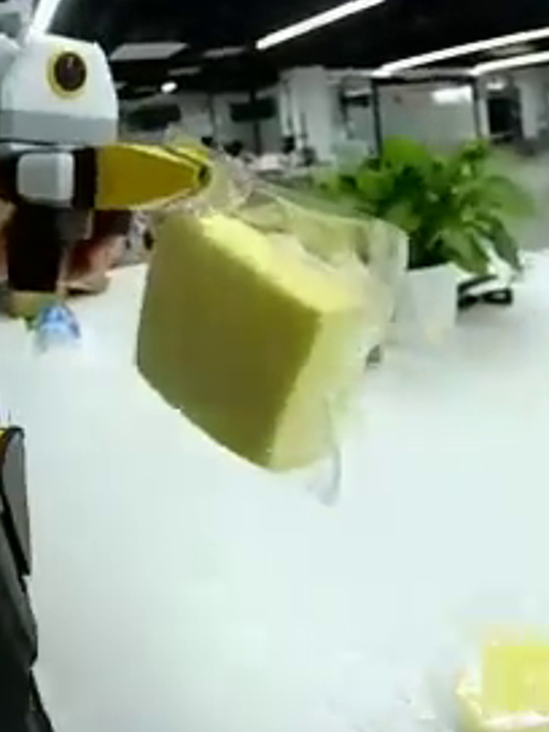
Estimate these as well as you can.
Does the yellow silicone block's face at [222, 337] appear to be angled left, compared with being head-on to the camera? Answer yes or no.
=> yes
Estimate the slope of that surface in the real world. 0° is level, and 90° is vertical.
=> 74°
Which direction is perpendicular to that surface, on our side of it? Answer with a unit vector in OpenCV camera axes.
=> x=-0.62, y=0.12, z=-0.78
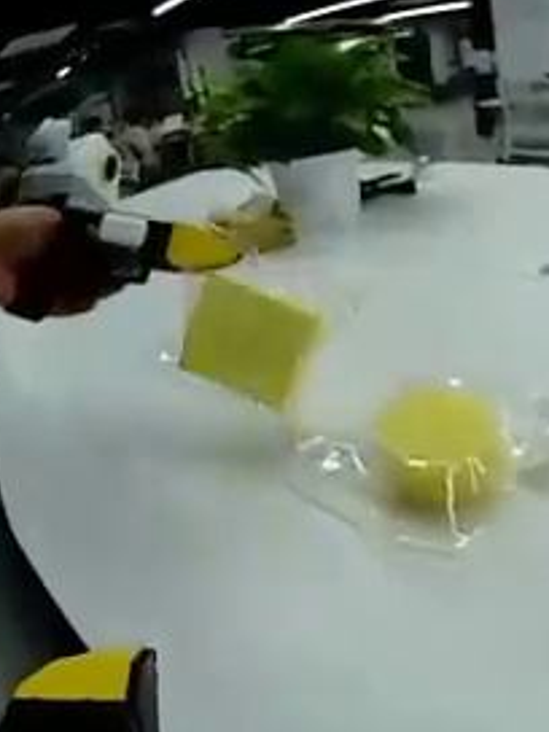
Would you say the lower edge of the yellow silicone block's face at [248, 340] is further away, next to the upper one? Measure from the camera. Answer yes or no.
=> yes
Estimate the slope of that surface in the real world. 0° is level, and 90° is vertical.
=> 74°
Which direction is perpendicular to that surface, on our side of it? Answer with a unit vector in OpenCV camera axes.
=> x=-0.15, y=0.23, z=-0.96
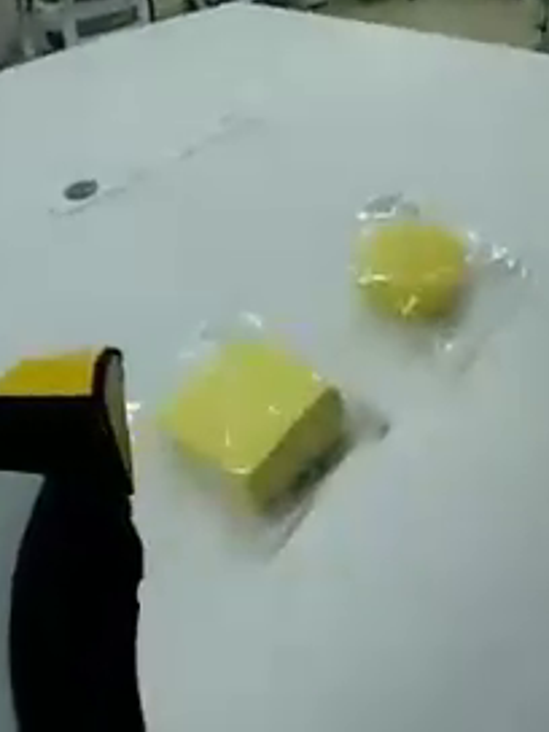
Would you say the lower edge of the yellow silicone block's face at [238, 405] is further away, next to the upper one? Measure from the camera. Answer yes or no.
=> no
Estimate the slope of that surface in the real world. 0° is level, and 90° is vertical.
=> 2°
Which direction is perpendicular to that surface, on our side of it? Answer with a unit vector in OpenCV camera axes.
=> x=-0.16, y=-0.67, z=-0.72
